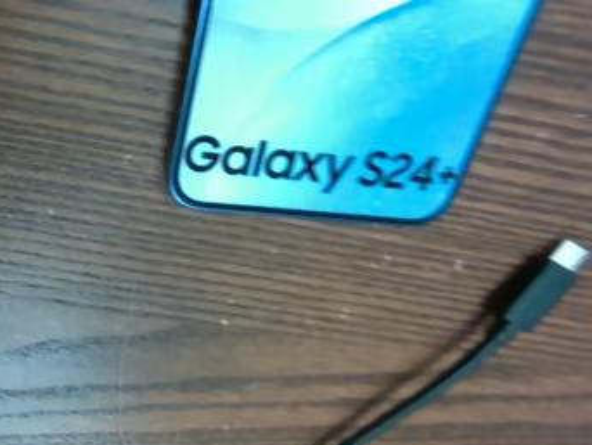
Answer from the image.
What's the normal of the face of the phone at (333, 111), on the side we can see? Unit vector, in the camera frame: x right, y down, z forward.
x=0.39, y=0.28, z=-0.88
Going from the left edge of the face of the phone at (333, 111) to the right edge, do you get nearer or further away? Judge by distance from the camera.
further away
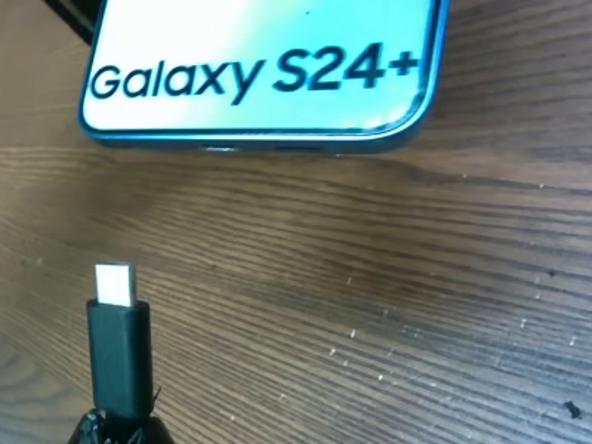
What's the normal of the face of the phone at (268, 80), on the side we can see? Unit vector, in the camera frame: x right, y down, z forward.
x=-0.18, y=-0.25, z=-0.95
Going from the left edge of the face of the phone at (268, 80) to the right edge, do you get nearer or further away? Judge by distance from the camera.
nearer
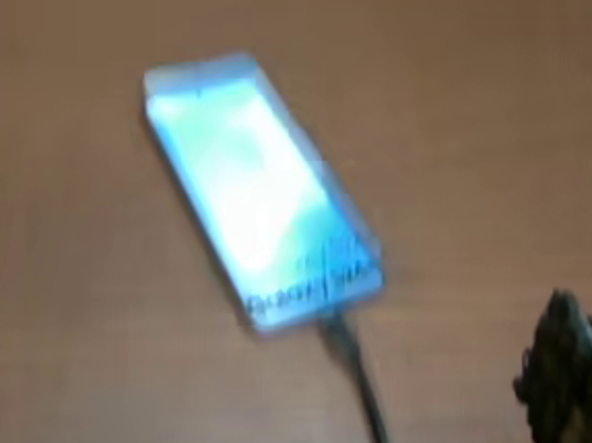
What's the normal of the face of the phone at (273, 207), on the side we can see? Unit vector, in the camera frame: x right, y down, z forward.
x=0.18, y=-0.59, z=-0.79
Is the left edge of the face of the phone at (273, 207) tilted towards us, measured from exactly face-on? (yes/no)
yes
